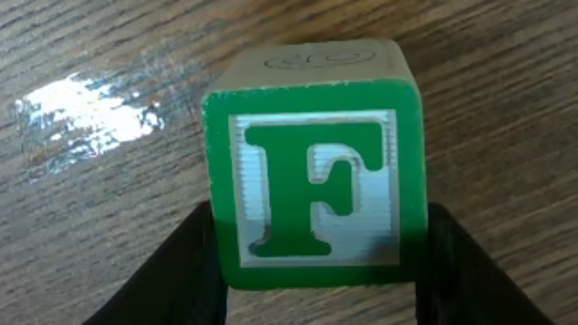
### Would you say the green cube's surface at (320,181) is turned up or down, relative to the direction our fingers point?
up

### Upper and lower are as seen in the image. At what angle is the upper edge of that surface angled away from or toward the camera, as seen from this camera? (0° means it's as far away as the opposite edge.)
toward by 22 degrees

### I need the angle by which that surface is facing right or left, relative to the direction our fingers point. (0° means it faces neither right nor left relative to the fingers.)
left by 2 degrees

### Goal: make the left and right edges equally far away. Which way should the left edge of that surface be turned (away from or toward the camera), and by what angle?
turn it toward the camera by 3 degrees

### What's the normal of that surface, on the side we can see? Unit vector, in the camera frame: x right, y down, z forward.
(-0.10, 0.35, -0.93)

